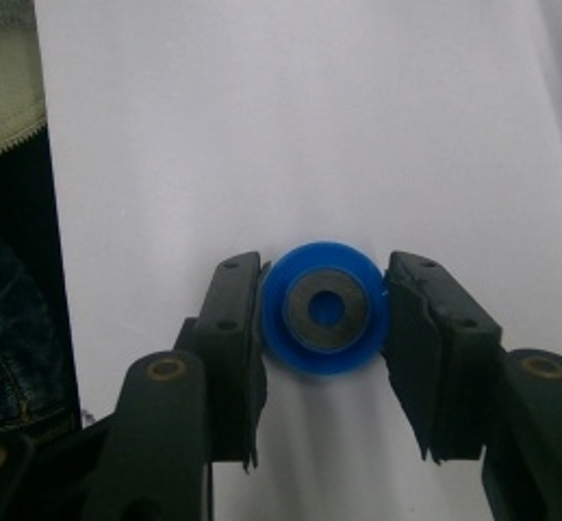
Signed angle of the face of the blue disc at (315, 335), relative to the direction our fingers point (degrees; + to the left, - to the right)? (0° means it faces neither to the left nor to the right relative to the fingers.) 1
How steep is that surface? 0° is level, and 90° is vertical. 11 degrees
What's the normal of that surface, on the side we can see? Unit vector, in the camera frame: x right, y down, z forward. (-0.02, 0.05, -1.00)
